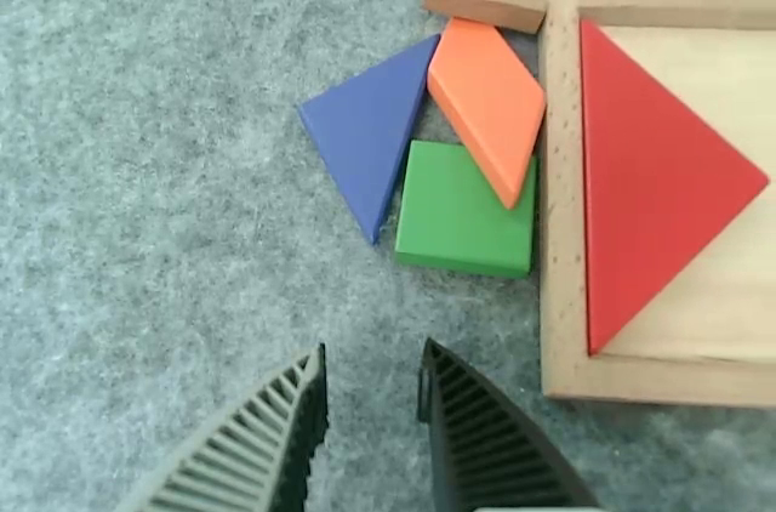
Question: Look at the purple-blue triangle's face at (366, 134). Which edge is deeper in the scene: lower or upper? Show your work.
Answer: Normal (right, down, forward): (-0.03, -0.26, -0.97)
Result: upper

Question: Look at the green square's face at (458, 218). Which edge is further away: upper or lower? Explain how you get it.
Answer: Normal (right, down, forward): (0.01, -0.31, -0.95)
Result: upper

